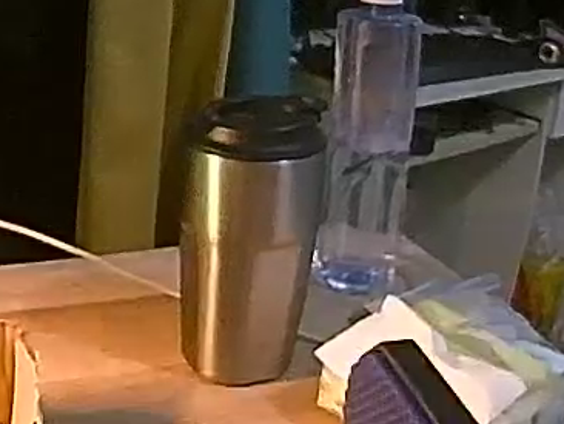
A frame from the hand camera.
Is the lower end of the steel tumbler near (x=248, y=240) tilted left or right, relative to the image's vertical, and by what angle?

7° left

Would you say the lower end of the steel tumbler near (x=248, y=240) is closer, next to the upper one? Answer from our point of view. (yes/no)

no

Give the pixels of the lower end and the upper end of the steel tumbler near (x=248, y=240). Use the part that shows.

(x=228, y=385) and (x=264, y=95)

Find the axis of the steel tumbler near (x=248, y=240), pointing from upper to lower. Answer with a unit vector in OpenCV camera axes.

[-0.11, 0.92, 0.39]

